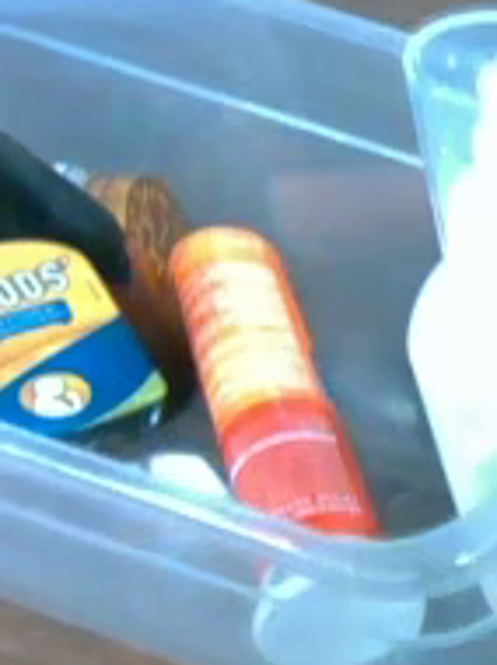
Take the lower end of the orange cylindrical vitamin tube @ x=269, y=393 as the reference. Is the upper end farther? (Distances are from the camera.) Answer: yes
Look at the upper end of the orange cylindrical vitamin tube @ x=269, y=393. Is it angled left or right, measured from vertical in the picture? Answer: left
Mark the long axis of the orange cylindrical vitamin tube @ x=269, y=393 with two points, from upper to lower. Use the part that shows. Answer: x=208, y=228 and x=326, y=548
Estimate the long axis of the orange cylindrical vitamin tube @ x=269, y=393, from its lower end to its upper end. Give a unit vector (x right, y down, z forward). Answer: x=-0.17, y=-0.61, z=0.77
